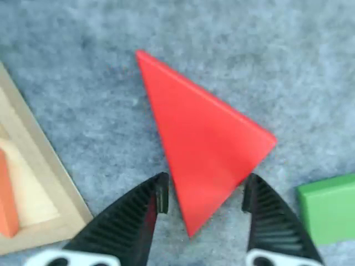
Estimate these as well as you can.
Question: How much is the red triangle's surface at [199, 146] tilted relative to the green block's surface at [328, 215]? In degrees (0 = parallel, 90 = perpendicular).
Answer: 1 degree

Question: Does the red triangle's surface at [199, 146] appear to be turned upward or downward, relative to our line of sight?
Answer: Downward

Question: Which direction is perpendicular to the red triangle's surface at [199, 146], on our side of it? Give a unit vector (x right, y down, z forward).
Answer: x=-0.06, y=0.39, z=-0.92

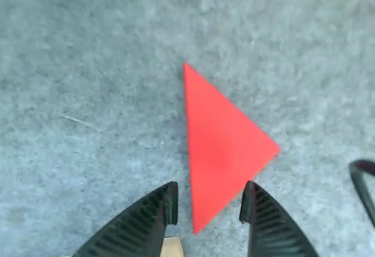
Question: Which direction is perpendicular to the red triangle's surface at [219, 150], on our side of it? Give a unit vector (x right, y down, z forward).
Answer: x=-0.12, y=0.09, z=-0.99

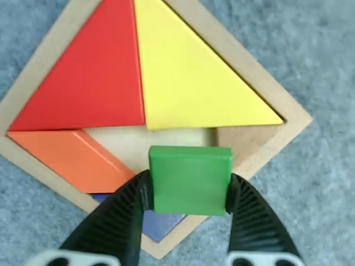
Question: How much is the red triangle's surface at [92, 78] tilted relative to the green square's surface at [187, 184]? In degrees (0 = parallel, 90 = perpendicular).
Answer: 9 degrees

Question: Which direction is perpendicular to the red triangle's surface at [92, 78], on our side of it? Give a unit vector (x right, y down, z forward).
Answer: x=-0.01, y=0.29, z=-0.96

